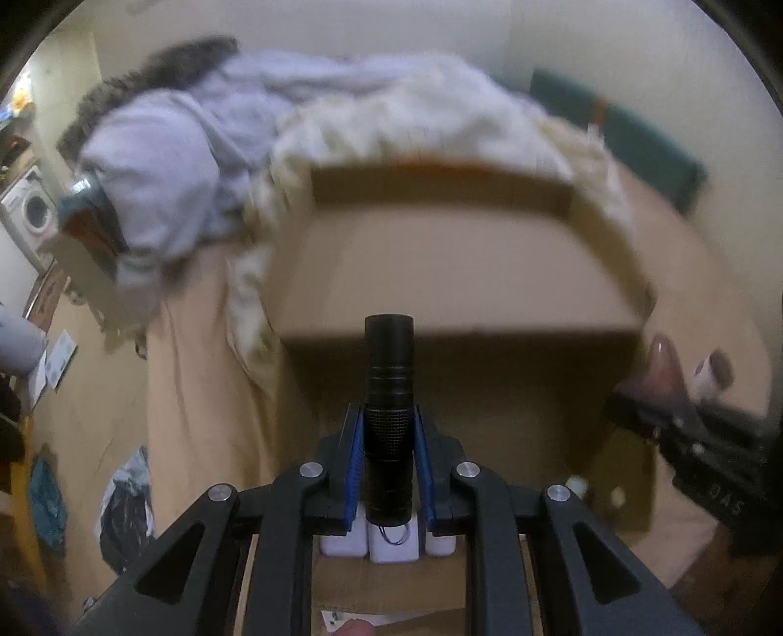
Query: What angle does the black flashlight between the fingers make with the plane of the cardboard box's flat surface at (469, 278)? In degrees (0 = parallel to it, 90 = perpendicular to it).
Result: 34°
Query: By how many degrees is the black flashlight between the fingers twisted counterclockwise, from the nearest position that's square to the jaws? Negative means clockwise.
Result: -1
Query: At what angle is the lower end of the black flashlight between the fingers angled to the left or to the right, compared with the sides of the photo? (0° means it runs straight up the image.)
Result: left by 2°
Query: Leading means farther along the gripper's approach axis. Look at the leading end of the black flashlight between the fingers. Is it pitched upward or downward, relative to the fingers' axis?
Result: up
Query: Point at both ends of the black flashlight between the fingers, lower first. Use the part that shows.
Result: (386, 526) and (392, 314)
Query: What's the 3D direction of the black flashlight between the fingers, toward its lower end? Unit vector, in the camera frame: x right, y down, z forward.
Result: [-0.03, 0.99, -0.15]
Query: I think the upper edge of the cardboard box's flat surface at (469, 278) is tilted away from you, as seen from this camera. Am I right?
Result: yes
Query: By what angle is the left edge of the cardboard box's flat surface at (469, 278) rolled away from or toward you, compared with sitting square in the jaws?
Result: away by 1°
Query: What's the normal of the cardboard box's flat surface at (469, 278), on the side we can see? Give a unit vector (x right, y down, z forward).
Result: [0.01, -0.67, -0.74]
